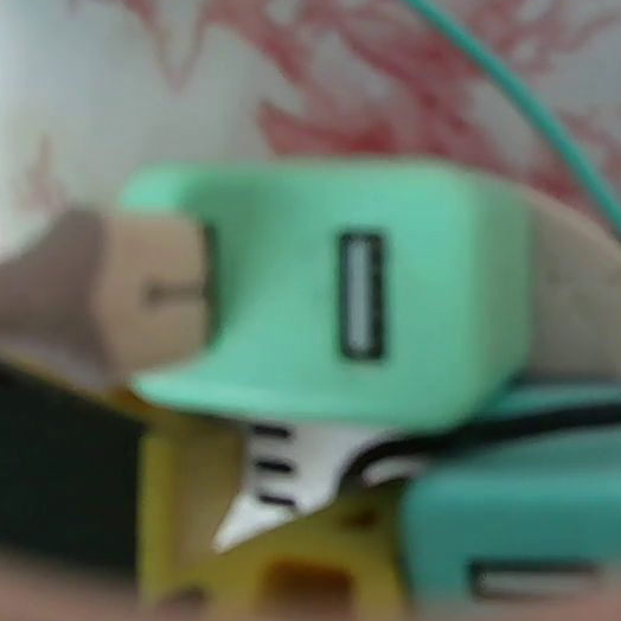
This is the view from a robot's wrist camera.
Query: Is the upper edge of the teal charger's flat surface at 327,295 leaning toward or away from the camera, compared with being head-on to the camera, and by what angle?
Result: toward by 1°
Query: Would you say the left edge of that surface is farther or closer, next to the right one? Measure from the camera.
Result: farther
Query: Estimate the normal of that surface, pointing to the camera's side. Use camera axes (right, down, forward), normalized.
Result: x=-0.39, y=0.04, z=-0.92
